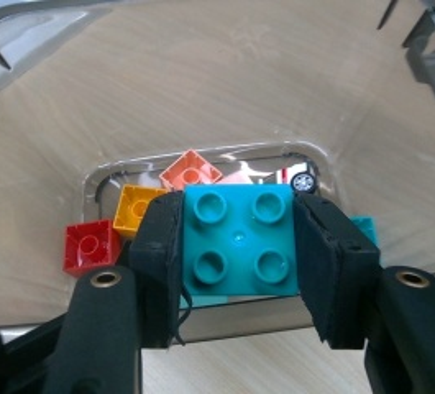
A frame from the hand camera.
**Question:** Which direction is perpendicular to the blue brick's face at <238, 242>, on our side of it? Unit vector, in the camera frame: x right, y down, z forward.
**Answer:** (-0.07, -0.22, -0.97)

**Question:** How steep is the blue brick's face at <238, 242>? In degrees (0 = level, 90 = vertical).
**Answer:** 12 degrees.

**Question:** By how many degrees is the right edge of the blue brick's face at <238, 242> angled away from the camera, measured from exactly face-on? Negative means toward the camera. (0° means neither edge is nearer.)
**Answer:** -1

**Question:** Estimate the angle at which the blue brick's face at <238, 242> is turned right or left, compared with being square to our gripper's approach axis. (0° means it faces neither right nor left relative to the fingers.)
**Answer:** 7 degrees left.

